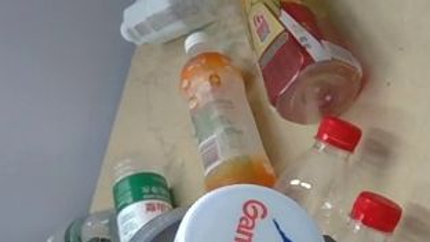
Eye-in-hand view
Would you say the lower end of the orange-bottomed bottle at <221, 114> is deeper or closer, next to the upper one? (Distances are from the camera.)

closer

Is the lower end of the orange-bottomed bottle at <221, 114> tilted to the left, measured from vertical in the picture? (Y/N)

N

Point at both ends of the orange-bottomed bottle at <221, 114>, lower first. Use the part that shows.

<244, 194> and <196, 32>

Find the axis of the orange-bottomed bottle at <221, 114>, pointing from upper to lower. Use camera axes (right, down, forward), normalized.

(0.21, 0.73, -0.65)

